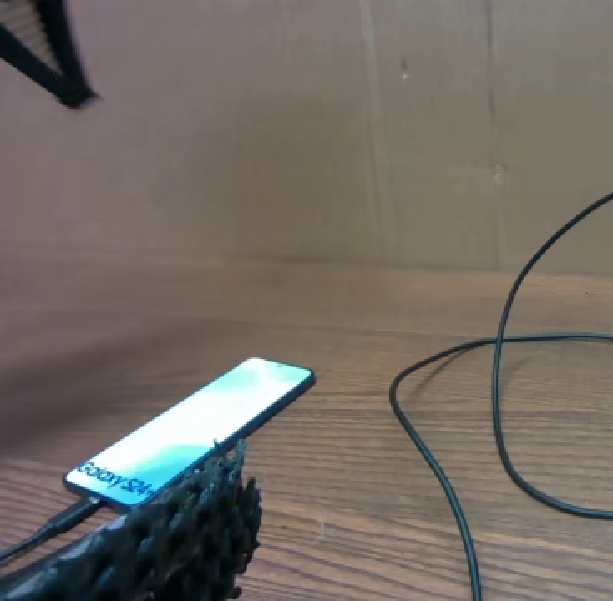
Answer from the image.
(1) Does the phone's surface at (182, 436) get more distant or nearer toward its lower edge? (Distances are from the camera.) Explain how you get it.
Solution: Normal (right, down, forward): x=-0.20, y=-0.90, z=-0.40
Result: Nearer
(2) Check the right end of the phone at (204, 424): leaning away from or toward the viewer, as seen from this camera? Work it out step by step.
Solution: Ends: right (303, 358); left (81, 506)
Axis, left to right (right, down, forward): x=0.69, y=-0.41, z=0.59
Result: Away from the viewer
